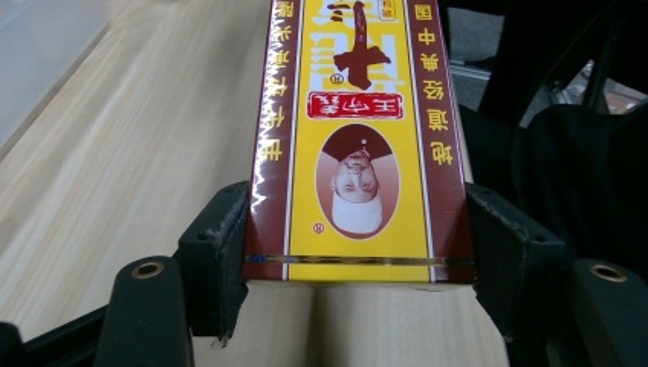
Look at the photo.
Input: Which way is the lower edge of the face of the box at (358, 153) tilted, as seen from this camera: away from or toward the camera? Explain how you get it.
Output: Normal (right, down, forward): (0.00, -0.37, -0.93)
Result: toward
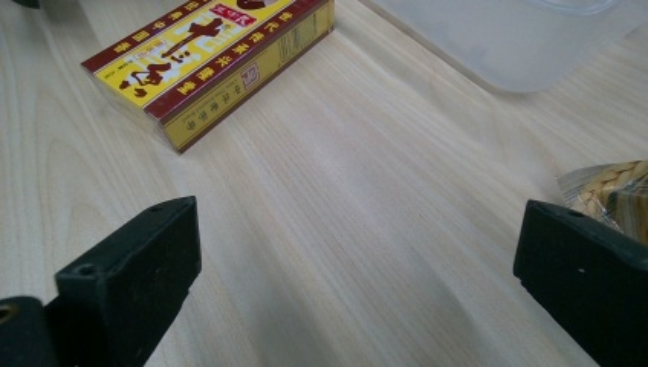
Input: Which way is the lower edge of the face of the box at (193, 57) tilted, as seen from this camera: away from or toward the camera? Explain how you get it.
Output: Normal (right, down, forward): (0.00, -0.52, -0.85)
Result: toward
